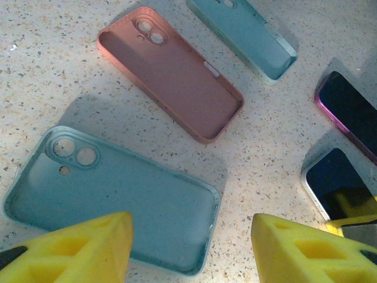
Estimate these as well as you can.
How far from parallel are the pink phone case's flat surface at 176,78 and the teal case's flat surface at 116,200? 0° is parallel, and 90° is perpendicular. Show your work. Normal (right, down, forward): (0.32, -0.31, -0.90)
Other normal: (0.32, -0.32, -0.89)
Result: 1 deg
